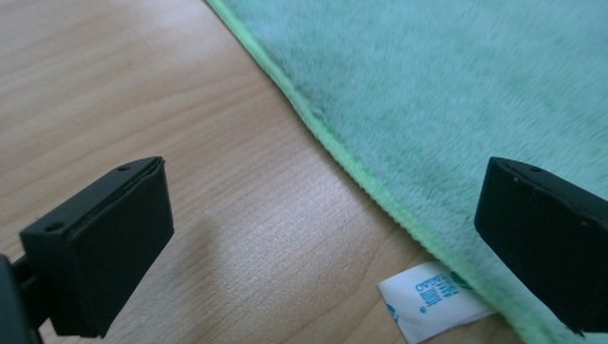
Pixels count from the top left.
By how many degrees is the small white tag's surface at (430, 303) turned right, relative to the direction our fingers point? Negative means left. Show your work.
Normal (right, down, forward): (0.01, -0.41, -0.91)
Fingers: (0.00, -0.30, 0.95)
Result: 1
